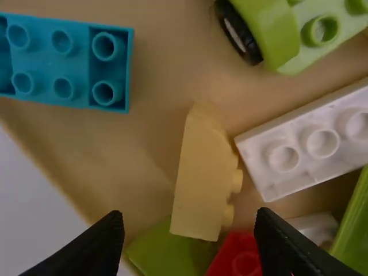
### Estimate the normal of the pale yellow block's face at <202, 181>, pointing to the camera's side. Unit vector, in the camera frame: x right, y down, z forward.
(-0.12, 0.29, -0.95)

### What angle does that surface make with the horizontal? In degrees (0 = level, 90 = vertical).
1 degree

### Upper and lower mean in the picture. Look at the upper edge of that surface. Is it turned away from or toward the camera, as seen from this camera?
toward

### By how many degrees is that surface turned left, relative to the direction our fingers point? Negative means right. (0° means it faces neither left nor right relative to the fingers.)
6

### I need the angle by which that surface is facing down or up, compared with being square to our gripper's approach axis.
up by 9 degrees

